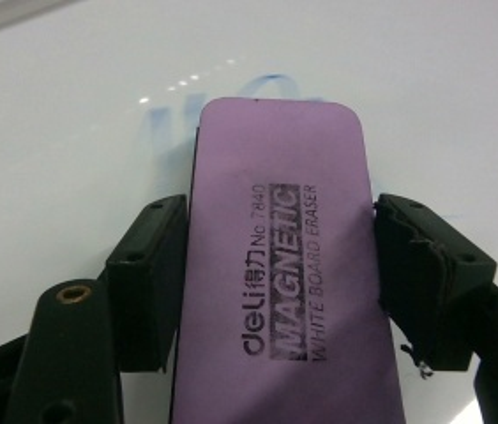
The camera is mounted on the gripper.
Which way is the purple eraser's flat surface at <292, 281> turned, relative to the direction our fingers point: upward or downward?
Up

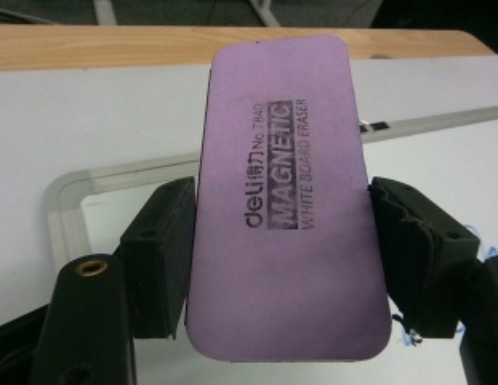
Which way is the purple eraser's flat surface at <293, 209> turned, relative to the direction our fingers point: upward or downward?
Up

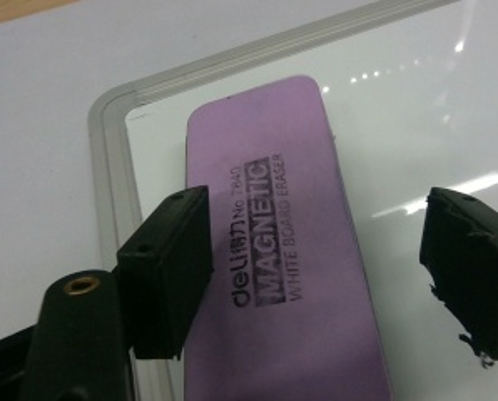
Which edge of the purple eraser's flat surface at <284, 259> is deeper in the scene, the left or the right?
Left

